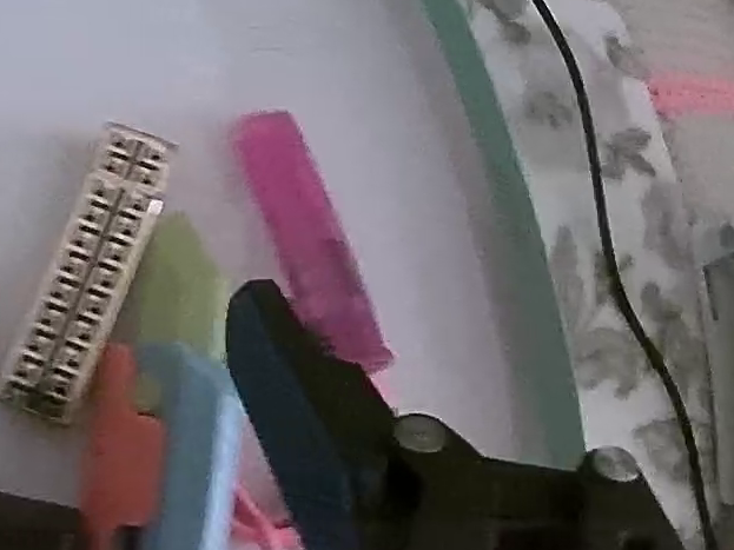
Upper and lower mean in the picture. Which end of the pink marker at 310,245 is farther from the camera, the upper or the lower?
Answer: upper
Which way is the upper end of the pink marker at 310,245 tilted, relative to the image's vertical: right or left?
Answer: left
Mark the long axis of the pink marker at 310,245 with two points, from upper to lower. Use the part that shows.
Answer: 250,111 and 365,380
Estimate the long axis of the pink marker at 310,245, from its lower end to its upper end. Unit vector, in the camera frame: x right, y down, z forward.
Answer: x=-0.41, y=-0.85, z=0.34
